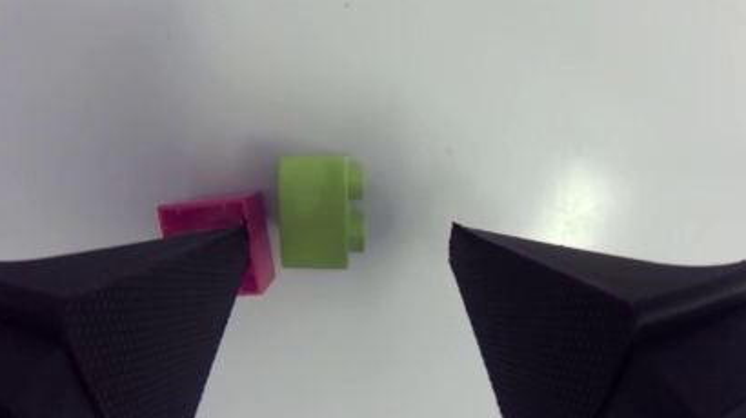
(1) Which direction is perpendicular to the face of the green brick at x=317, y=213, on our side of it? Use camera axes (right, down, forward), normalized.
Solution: [-0.02, 0.16, -0.99]
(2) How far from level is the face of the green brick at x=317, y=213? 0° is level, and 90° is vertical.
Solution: 1 degree
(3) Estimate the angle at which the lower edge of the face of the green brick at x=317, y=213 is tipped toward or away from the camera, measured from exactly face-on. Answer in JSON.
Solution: {"direction": "away", "degrees": 10}
